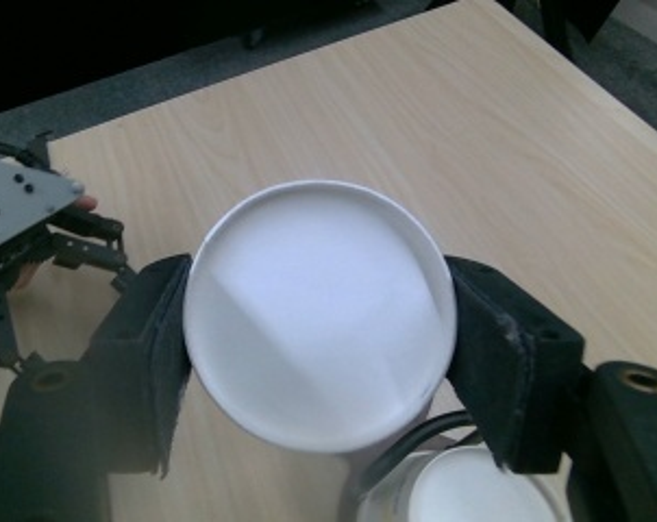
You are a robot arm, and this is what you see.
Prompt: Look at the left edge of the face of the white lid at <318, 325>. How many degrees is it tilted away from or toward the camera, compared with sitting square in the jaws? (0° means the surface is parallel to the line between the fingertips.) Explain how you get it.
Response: Normal (right, down, forward): [0.11, -0.17, -0.98]
Line between the fingertips: [0.99, 0.01, 0.12]
Result: away by 1 degree

